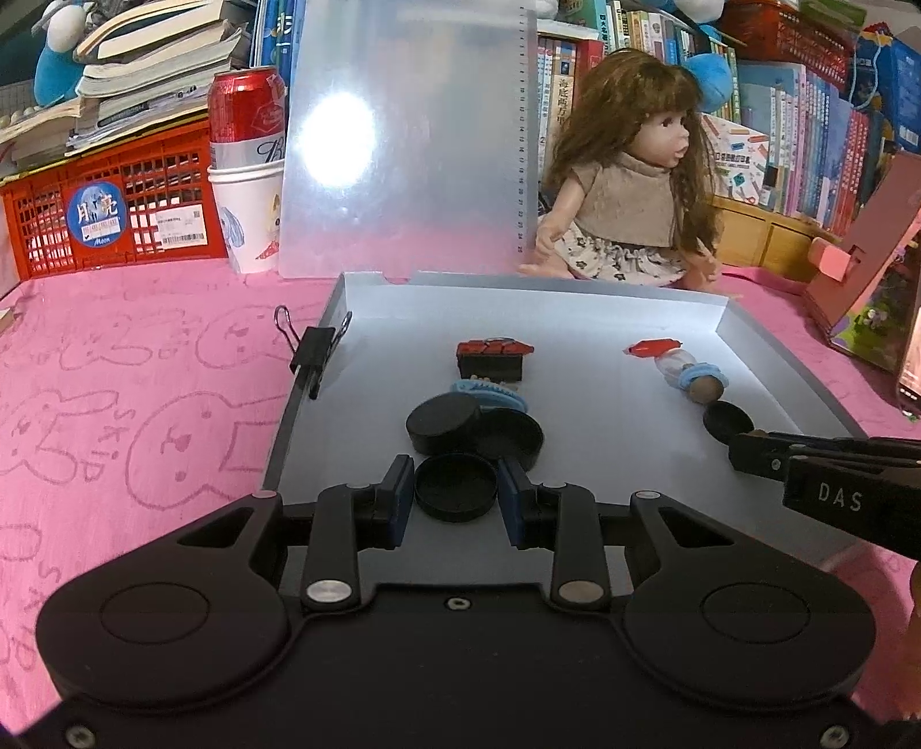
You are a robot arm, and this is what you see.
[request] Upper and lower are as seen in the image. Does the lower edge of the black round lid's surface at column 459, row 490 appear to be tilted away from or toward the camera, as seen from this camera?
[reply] toward the camera
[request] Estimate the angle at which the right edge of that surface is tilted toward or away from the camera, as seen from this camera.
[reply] away from the camera by 1°
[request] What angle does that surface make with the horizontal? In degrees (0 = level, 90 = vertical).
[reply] 7°
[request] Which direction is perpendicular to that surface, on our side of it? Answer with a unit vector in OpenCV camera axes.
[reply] (0.01, -0.74, -0.67)
